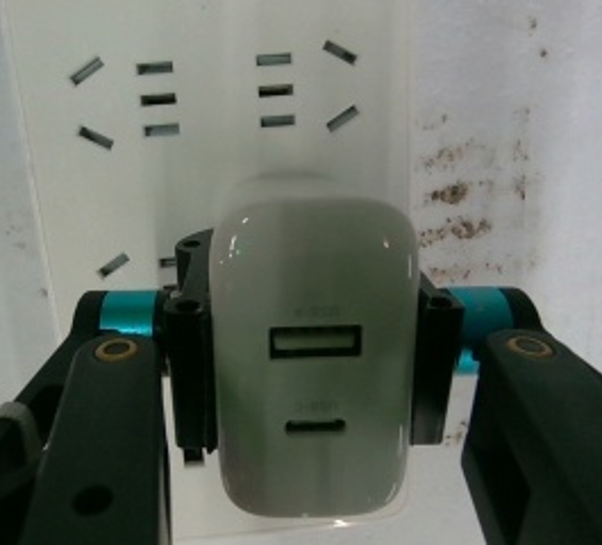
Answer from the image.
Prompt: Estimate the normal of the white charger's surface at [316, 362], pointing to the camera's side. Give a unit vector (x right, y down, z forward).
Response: x=0.11, y=0.22, z=-0.97

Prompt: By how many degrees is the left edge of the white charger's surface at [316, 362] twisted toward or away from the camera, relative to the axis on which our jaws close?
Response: away by 1°

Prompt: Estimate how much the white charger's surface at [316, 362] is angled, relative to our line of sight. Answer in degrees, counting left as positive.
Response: -8

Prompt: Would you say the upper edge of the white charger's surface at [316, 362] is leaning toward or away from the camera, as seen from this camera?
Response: toward

